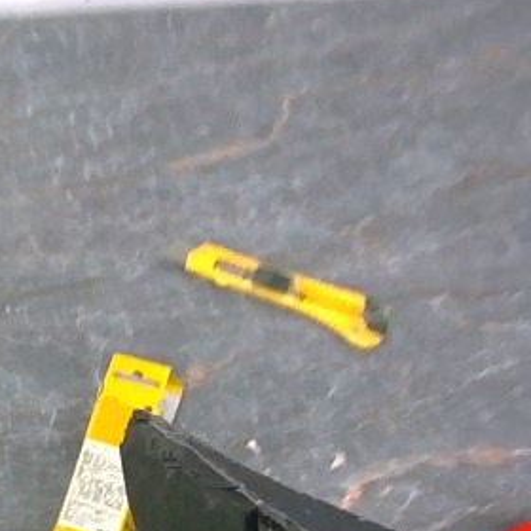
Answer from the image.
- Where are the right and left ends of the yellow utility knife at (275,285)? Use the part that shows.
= (390,327) and (171,247)
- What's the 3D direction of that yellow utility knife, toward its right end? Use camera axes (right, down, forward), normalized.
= x=0.93, y=0.37, z=-0.06
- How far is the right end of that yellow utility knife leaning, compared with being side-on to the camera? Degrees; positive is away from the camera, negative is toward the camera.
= -2
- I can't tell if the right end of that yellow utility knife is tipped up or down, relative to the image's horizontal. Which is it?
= Down.
